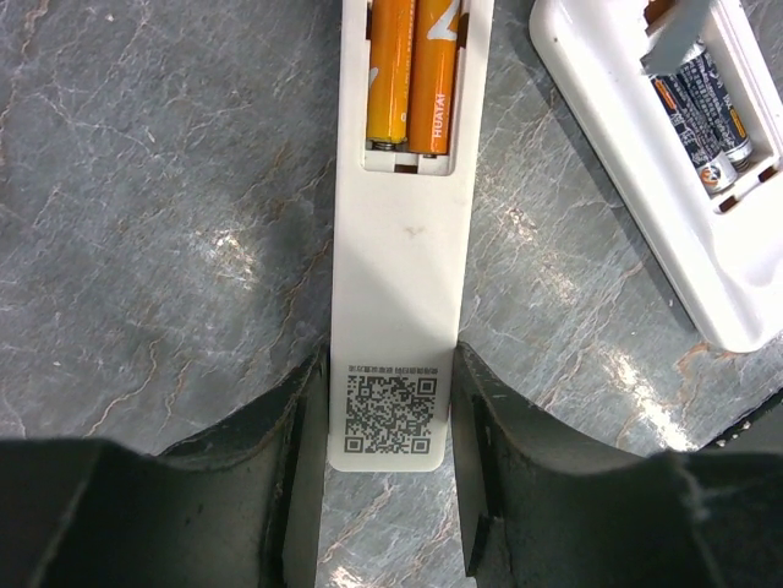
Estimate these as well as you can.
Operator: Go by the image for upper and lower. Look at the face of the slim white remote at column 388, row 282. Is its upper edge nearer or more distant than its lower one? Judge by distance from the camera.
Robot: nearer
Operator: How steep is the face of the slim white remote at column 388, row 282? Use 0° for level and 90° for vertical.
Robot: 4°
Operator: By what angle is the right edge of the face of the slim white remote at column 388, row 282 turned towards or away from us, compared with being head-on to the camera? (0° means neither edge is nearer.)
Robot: 4° away from us
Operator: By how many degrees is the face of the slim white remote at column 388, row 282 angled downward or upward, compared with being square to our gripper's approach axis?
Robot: 33° upward
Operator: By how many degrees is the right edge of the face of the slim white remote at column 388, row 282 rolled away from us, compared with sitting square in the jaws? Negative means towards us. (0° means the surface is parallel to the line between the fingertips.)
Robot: 5
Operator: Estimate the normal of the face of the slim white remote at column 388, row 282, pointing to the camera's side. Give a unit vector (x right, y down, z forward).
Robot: (0.07, 0.29, -0.96)
